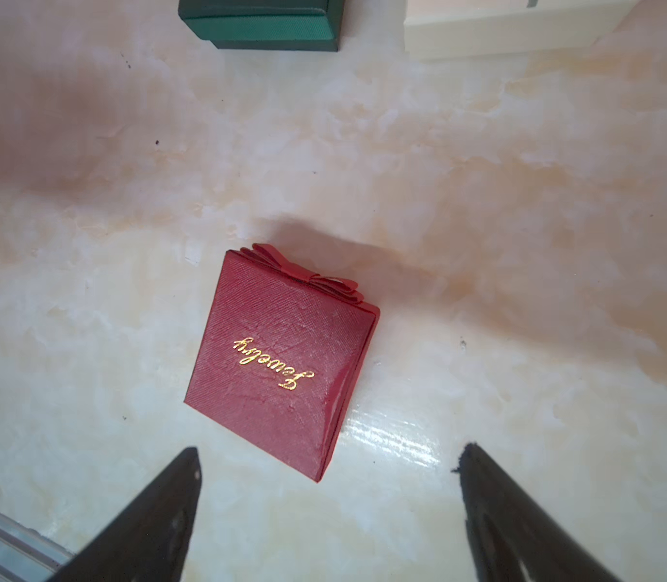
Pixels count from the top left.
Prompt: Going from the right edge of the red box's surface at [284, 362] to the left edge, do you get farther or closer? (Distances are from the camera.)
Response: Farther

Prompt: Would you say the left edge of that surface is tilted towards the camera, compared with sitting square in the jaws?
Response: No

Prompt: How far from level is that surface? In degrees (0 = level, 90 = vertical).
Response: 1 degree

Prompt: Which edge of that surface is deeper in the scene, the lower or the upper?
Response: The lower edge

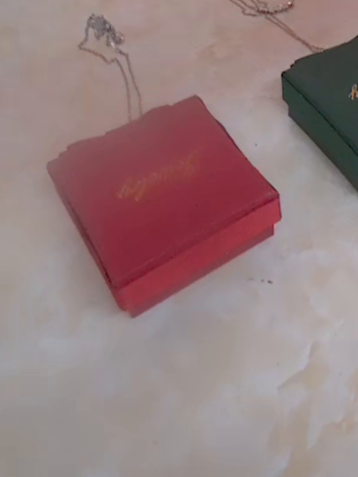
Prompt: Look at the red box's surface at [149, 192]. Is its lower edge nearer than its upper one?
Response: Yes

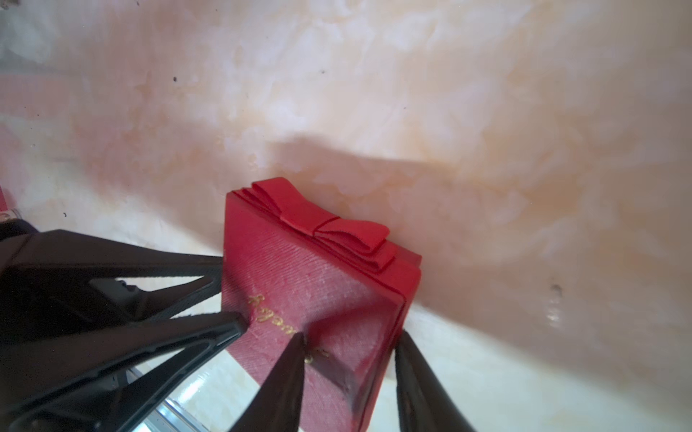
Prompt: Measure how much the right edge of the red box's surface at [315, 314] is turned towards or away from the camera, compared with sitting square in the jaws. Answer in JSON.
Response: {"direction": "towards", "degrees": 28}

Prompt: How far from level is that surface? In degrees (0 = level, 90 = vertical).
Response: 3 degrees

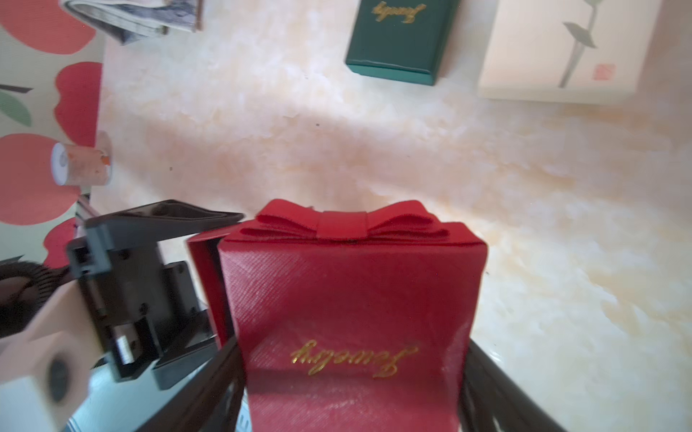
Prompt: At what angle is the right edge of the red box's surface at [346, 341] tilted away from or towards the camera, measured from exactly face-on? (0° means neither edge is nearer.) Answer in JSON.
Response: {"direction": "towards", "degrees": 3}

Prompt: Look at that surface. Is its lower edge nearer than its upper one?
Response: No

